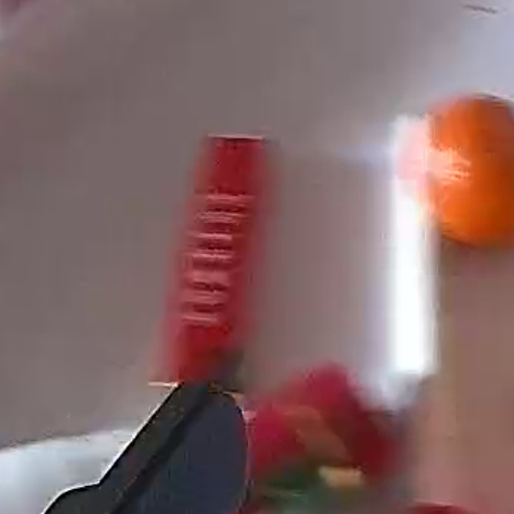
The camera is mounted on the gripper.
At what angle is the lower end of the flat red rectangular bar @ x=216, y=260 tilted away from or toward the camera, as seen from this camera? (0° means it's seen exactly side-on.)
33° toward.
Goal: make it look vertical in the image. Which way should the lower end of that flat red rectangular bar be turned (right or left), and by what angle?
Turn it 10° right.
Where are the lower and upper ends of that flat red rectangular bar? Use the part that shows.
x=196, y=386 and x=242, y=134
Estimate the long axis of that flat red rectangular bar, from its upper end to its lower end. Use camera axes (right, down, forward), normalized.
(-0.14, 0.82, -0.55)
